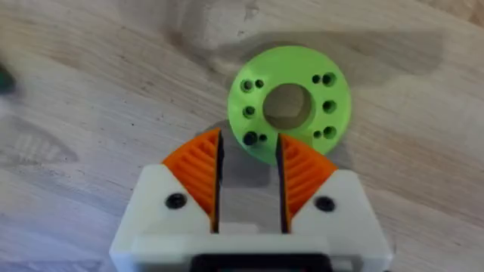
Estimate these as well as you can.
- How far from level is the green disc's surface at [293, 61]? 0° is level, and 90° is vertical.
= 1 degree
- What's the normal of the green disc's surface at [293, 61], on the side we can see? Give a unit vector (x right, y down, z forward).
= x=-0.08, y=0.18, z=-0.98
